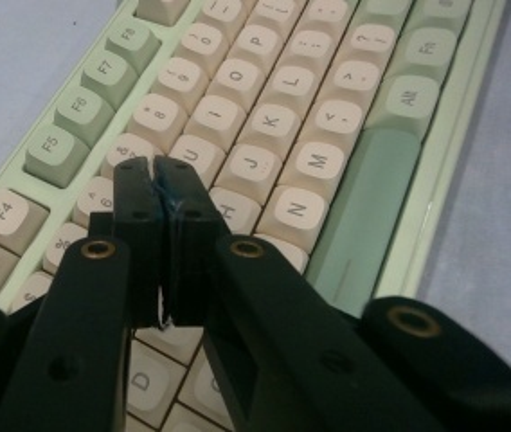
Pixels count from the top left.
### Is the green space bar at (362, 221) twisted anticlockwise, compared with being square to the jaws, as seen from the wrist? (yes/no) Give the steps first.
Ends: upper (395, 130); lower (331, 306)
Axis, lower to upper (right, down, forward): [0.37, -0.82, 0.43]
Fingers: [-0.29, -0.30, 0.91]
Result: No

